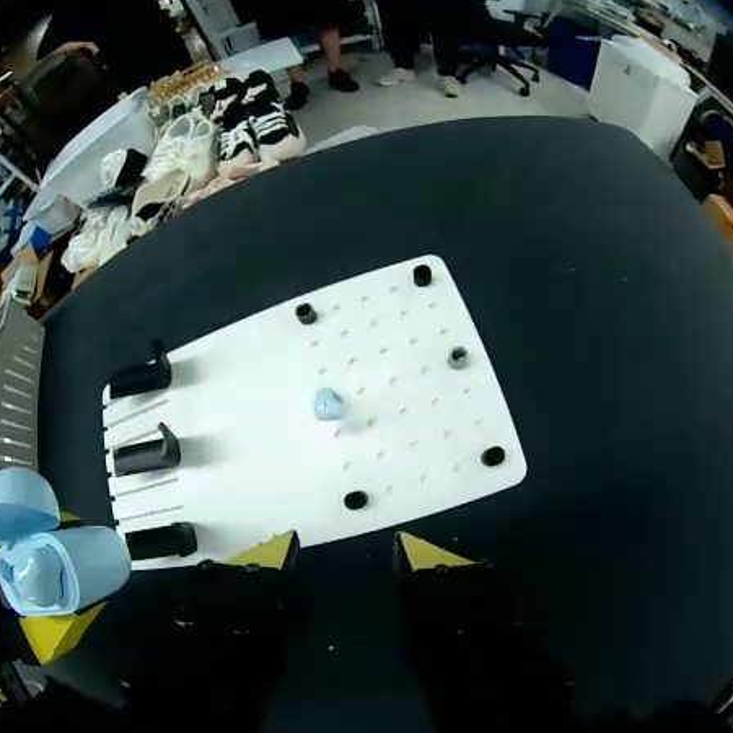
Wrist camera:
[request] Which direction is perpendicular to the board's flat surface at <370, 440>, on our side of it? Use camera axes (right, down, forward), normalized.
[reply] (-0.14, -0.32, -0.94)
